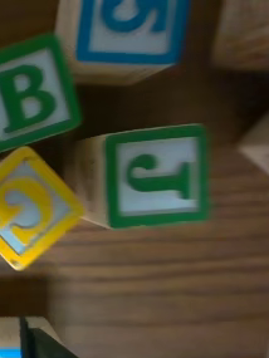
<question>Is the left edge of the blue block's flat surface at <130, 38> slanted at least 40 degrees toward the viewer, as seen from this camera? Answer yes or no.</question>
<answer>no</answer>
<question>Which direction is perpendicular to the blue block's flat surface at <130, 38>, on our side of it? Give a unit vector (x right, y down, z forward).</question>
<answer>(0.38, 0.02, -0.92)</answer>
